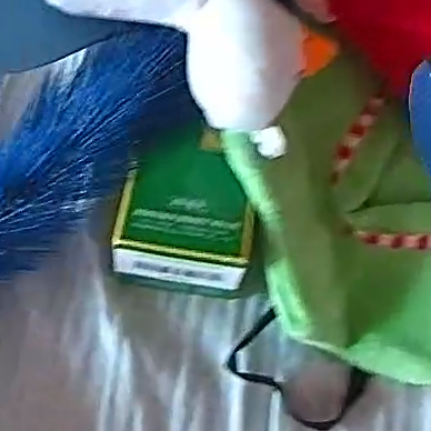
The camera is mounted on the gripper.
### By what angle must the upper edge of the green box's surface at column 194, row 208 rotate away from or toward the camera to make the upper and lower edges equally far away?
Turn it 22° toward the camera.

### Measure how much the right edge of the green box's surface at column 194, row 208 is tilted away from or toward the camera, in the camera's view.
3° away from the camera.

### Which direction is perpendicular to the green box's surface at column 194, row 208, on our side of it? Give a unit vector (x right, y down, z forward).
[0.07, -0.36, -0.93]

